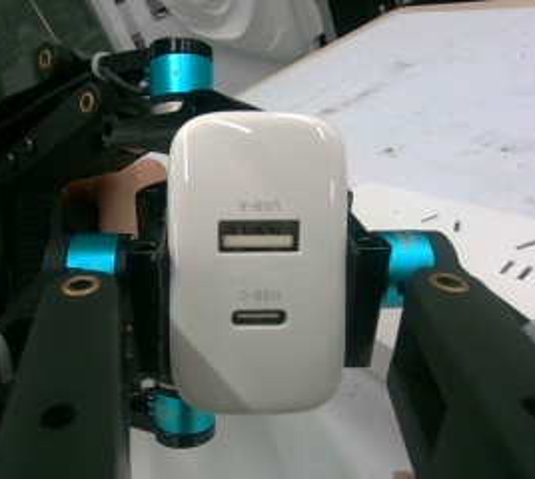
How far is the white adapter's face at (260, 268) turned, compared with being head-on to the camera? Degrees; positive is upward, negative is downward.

-6

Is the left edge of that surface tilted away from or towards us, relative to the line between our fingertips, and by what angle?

1 degree towards us

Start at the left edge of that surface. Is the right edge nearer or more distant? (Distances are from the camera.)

more distant

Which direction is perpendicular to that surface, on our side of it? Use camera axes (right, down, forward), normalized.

[0.17, 0.04, -0.98]

